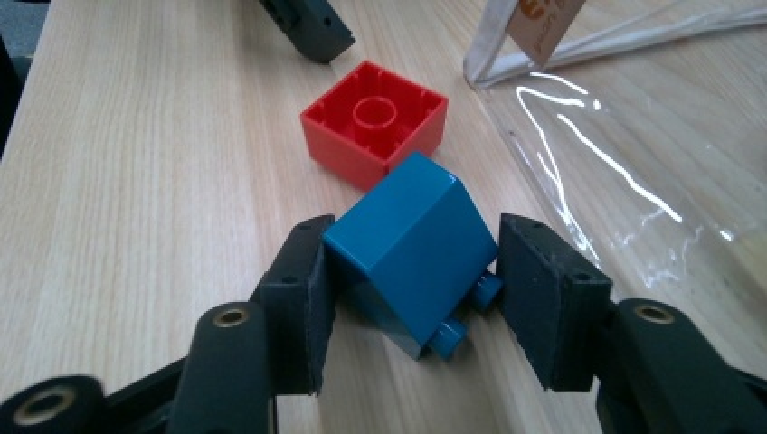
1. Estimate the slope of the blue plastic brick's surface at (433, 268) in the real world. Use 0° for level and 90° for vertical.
46 degrees
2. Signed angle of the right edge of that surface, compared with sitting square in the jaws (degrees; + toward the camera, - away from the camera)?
-34
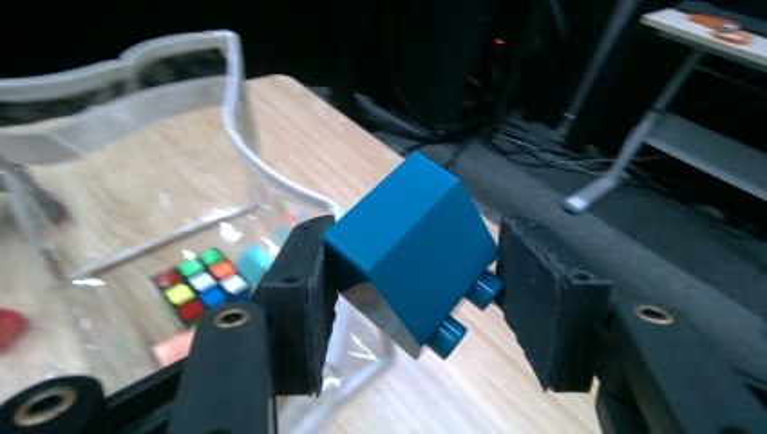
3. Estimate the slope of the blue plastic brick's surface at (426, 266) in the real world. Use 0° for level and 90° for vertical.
56 degrees
